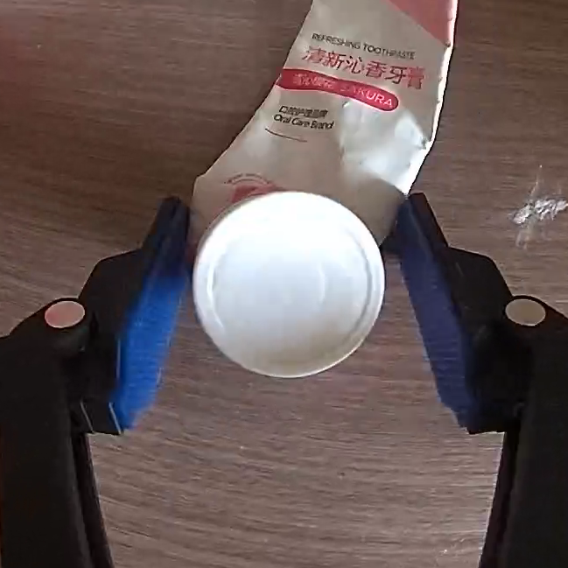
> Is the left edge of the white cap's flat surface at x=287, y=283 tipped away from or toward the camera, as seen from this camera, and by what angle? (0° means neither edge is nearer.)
Toward by 6°.
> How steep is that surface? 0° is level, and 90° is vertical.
30°.
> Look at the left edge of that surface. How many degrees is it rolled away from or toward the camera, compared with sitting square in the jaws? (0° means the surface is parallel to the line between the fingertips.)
Toward by 7°.
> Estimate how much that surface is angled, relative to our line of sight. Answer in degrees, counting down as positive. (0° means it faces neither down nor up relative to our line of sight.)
12
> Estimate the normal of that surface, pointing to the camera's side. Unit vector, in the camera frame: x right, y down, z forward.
(0.10, 0.21, -0.97)
